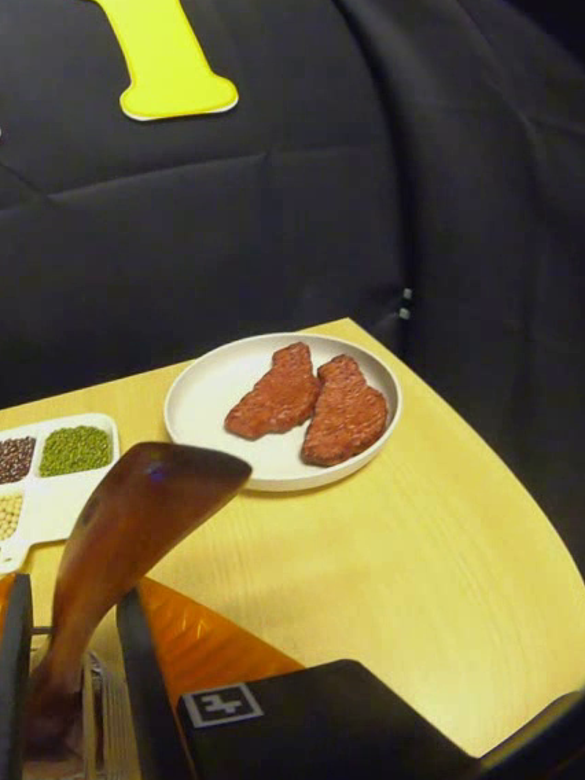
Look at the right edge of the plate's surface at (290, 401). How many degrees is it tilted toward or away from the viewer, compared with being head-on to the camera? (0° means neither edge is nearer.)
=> toward by 12 degrees
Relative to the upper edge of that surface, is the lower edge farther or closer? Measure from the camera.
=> closer
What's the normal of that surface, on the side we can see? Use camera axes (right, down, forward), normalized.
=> (-0.14, -0.76, -0.64)
